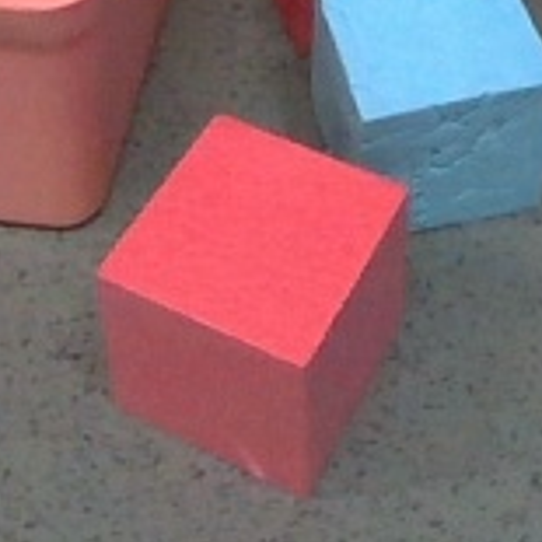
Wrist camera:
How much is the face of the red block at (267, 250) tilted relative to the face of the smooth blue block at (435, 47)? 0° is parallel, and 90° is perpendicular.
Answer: 1 degree
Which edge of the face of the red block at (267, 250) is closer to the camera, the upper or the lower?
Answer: the lower edge
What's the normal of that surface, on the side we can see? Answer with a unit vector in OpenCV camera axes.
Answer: [-0.02, -0.58, -0.82]
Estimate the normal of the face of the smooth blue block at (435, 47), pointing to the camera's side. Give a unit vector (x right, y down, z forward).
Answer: [-0.03, -0.59, -0.80]
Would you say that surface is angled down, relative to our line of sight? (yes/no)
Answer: no
